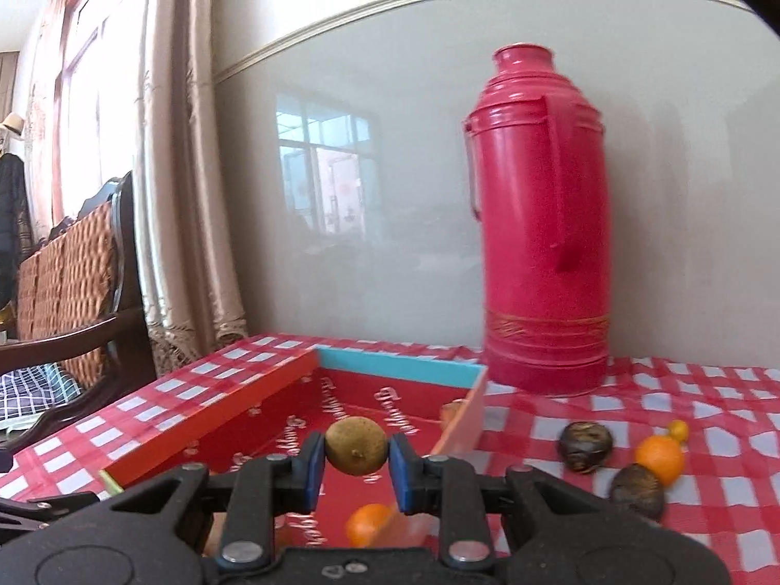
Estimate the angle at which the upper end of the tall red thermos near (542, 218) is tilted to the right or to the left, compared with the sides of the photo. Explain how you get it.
Ends: upper (517, 43); lower (538, 396)
Result: Left by 3 deg.
